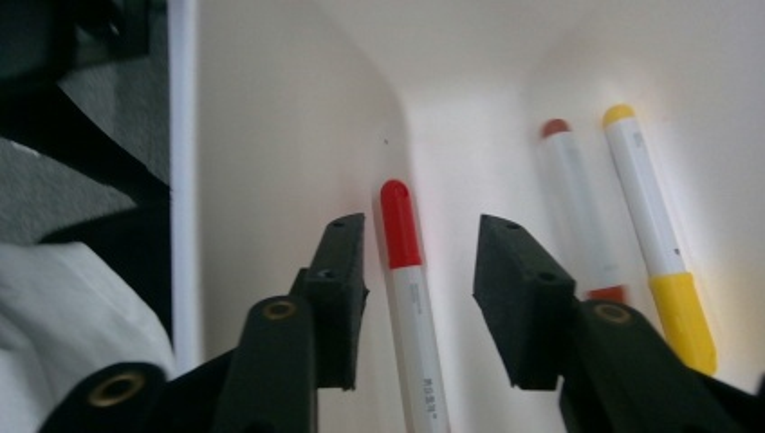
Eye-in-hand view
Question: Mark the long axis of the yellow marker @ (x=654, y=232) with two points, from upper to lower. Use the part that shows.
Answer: (x=615, y=106) and (x=699, y=374)

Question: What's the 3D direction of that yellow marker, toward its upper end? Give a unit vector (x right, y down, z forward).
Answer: x=-0.15, y=-0.96, z=0.22

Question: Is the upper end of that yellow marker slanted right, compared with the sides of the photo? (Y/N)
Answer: N

